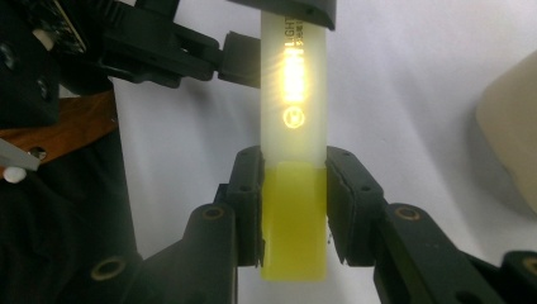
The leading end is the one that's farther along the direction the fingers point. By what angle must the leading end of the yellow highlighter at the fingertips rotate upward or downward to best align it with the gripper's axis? turn it 65° down
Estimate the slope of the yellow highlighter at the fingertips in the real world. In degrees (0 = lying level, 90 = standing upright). 5°
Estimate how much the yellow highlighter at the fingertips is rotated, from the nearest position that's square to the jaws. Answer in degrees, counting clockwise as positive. -1
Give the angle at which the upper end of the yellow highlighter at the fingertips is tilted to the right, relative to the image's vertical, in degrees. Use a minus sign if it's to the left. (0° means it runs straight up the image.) -1
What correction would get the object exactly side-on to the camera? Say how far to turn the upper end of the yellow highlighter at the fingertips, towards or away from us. turn it 9° towards us
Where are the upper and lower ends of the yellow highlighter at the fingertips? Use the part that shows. (289, 10) and (295, 280)
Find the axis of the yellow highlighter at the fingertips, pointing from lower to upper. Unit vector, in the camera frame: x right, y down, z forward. [-0.01, -0.99, 0.11]
